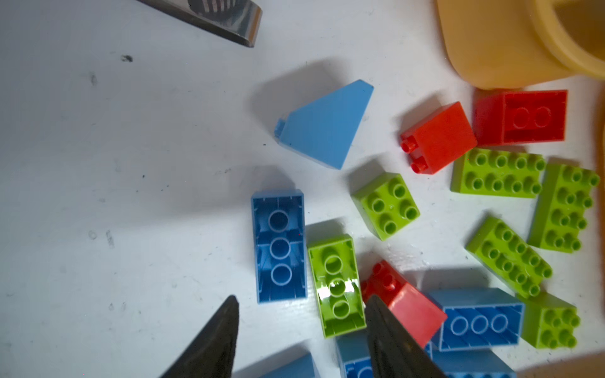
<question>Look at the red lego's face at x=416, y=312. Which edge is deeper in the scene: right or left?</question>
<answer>right</answer>
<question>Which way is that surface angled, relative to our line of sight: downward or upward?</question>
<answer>down</answer>
